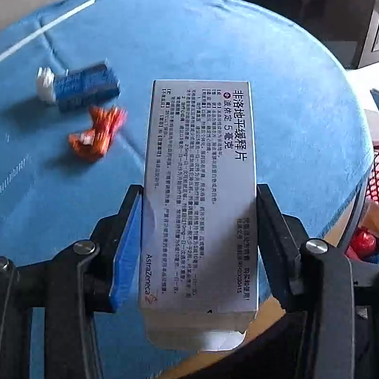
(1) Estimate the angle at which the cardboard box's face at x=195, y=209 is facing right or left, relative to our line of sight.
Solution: 0 deg.
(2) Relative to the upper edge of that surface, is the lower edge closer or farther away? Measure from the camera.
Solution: Closer.
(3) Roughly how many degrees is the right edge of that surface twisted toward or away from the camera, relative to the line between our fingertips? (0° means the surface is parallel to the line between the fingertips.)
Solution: 1 deg toward.
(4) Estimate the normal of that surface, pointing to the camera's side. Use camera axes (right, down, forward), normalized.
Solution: x=-0.02, y=-0.25, z=-0.97
